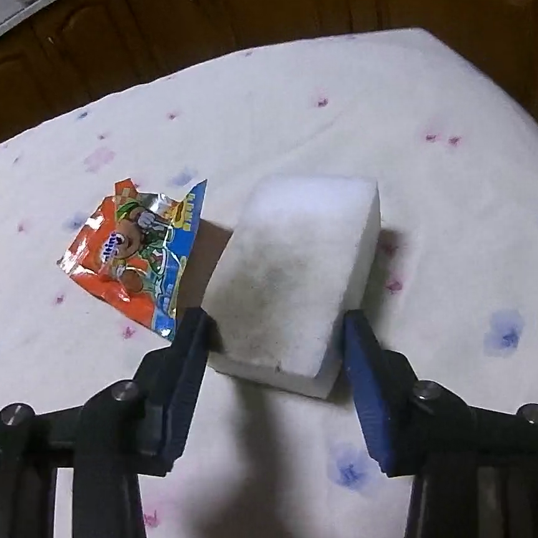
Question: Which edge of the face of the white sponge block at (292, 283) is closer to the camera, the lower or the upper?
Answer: the lower edge

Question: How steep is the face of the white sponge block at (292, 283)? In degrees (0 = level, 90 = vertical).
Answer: 4°

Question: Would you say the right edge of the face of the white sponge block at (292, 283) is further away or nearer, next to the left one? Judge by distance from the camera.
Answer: nearer

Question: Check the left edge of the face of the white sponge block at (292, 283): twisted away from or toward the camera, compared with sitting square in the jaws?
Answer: away from the camera

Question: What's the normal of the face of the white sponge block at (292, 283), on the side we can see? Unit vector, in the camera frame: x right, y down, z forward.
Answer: [-0.28, -0.49, -0.82]

